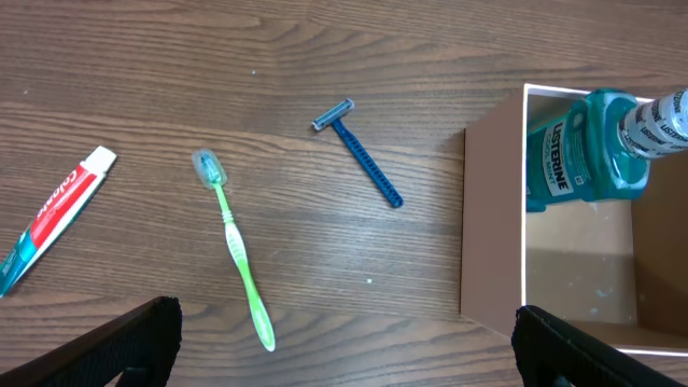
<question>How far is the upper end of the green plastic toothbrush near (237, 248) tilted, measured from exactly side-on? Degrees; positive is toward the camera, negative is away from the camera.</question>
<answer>-3</answer>
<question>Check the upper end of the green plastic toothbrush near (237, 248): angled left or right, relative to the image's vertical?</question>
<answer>left</answer>
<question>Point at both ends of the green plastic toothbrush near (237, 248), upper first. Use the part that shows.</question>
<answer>(204, 148) and (271, 351)</answer>
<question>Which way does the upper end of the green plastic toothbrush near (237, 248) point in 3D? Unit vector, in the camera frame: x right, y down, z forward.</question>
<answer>x=-0.34, y=-0.94, z=0.10</answer>
